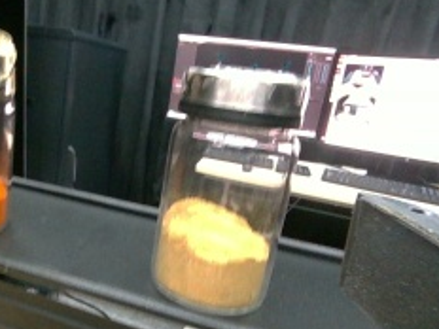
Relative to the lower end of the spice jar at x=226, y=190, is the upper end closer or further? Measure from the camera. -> Closer.
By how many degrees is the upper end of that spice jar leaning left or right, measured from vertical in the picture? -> 10° right.
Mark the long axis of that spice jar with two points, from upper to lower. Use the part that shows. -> x=247, y=67 and x=205, y=311
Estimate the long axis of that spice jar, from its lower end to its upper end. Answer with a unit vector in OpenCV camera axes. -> (0.16, -0.98, -0.15)
